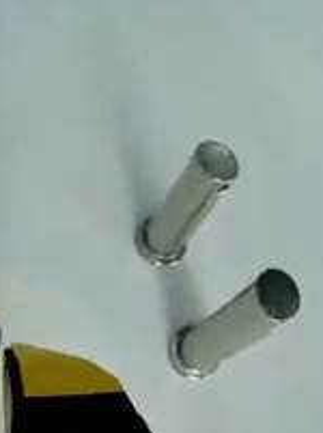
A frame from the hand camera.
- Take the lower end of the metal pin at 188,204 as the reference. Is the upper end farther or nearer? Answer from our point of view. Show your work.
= Ends: upper 225,146; lower 148,260
Axis, lower to upper (right, down, forward): x=0.37, y=-0.55, z=-0.75
Result: nearer
